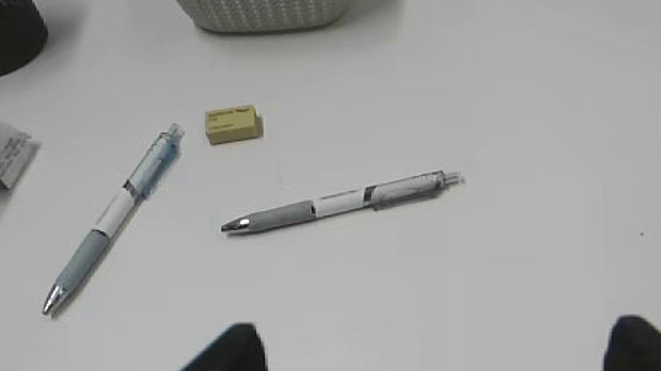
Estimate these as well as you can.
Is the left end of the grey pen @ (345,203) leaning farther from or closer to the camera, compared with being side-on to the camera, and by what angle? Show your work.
Ends: left (221,230); right (463,177)
Axis, right to left (right, down, forward): [-0.98, 0.22, -0.01]
Result: Closer to the camera by 1 degree
